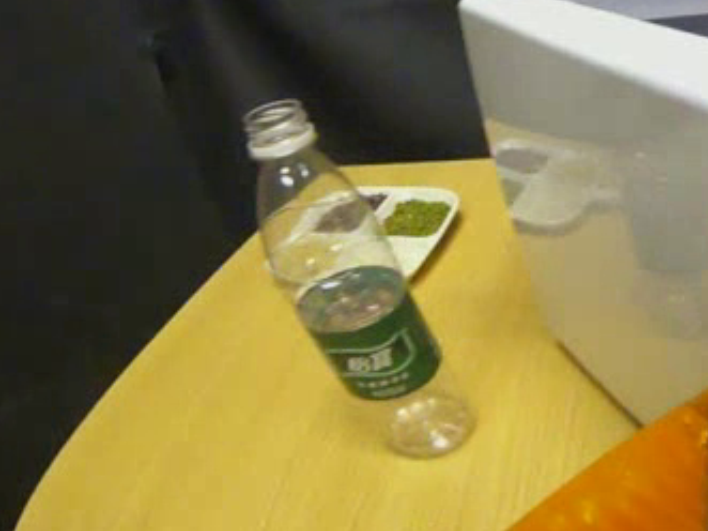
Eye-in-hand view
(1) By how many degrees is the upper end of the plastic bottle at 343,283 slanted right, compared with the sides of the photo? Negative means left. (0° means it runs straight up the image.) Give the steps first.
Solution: Ends: upper 270,102; lower 445,453
Result: -27
